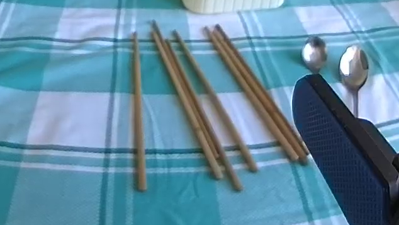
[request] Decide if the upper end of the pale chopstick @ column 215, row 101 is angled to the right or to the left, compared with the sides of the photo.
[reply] To the left.
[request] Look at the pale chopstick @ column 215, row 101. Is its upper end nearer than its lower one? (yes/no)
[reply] No.
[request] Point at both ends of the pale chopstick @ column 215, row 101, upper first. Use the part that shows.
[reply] column 174, row 30 and column 256, row 171
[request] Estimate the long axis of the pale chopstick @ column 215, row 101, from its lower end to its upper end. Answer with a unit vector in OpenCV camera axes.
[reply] x=-0.37, y=-0.72, z=0.59
